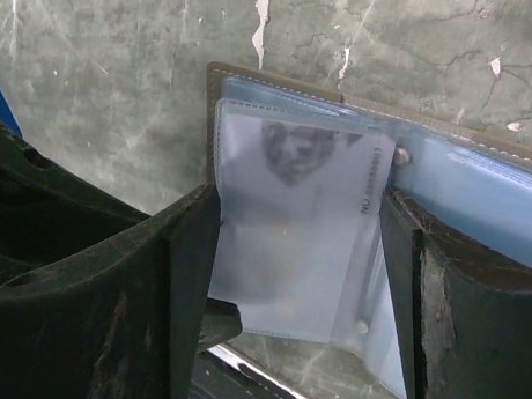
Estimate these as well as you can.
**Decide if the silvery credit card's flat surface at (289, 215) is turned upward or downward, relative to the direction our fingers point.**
Up

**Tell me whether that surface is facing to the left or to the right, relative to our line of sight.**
Left

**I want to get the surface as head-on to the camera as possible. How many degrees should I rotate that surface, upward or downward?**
Turn it 32 deg up

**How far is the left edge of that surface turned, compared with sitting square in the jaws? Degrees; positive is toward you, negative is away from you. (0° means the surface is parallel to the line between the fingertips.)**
-4

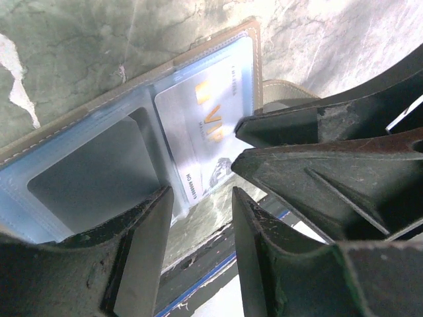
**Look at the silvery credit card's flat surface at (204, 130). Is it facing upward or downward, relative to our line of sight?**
Down

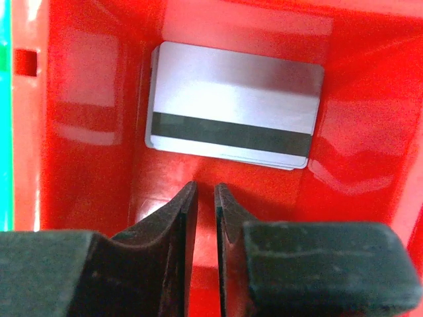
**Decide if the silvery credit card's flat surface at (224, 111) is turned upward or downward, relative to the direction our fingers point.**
Up

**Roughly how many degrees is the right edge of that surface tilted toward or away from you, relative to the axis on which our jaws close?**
1 deg toward

